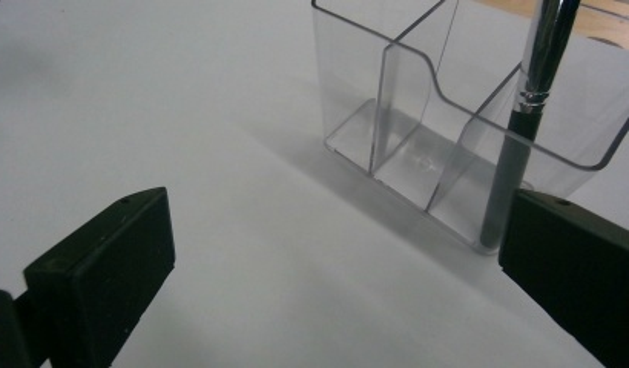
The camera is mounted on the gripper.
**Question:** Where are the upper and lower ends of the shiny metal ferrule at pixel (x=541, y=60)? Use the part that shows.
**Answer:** (x=560, y=0) and (x=525, y=112)

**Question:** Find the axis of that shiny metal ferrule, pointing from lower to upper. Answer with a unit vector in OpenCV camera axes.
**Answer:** x=0.01, y=-0.88, z=-0.47

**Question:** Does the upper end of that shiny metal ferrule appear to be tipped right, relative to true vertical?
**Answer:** no

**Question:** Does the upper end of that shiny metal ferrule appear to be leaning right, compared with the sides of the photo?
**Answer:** yes

